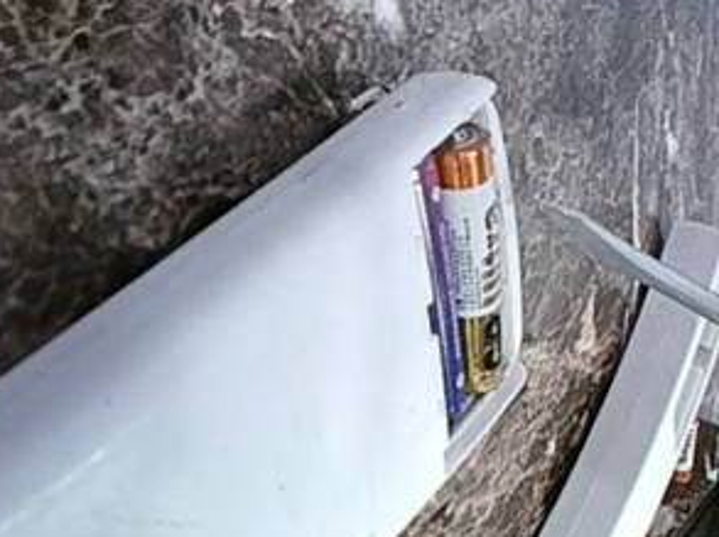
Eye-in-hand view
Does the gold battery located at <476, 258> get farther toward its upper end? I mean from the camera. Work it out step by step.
Ends: upper <458, 124>; lower <484, 393>
Axis, lower to upper (right, down, forward): [-0.14, -0.91, -0.39]
Result: no
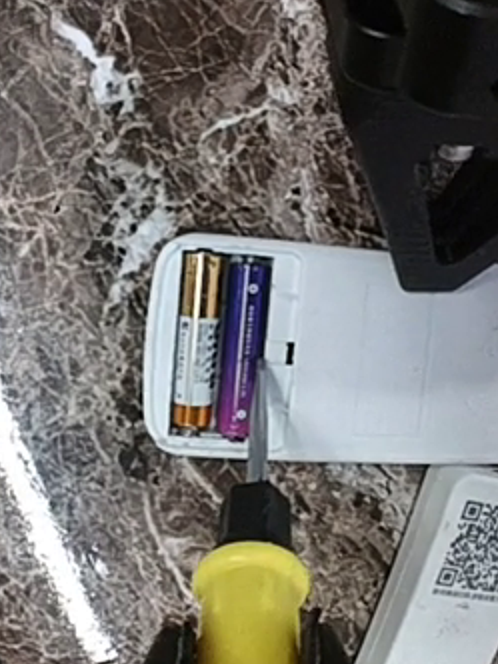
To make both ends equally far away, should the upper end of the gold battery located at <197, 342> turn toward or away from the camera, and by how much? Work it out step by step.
Ends: upper <203, 252>; lower <191, 432>
Axis, lower to upper (right, down, forward): [0.07, -1.00, -0.06]
Result: turn it away from the camera by 4 deg
